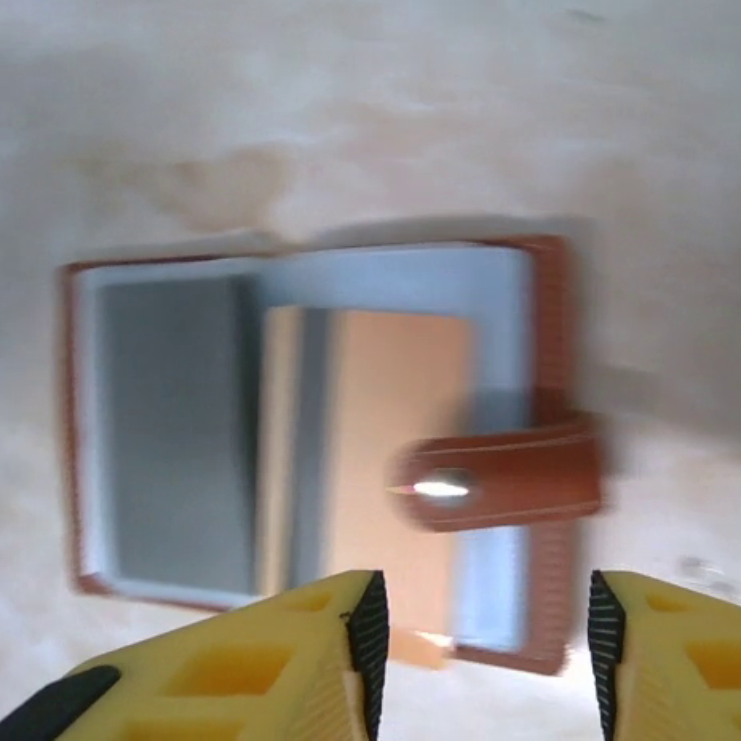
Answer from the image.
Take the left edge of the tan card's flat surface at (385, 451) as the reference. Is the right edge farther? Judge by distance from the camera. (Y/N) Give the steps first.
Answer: Normal (right, down, forward): (-0.44, 0.02, -0.90)
Result: N
